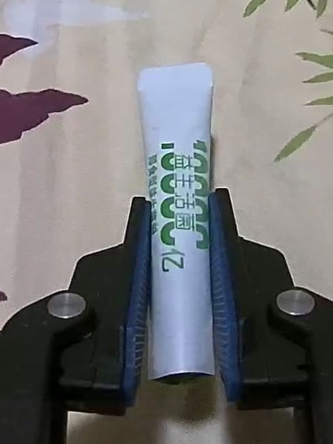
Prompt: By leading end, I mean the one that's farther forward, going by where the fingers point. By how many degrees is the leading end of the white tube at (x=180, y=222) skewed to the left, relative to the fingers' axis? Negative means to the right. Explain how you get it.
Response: Ends: upper (x=178, y=64); lower (x=182, y=378)
Axis, lower to upper (right, down, forward): x=0.00, y=-0.92, z=0.38
Fingers: x=0.01, y=-0.51, z=0.86
Result: 0

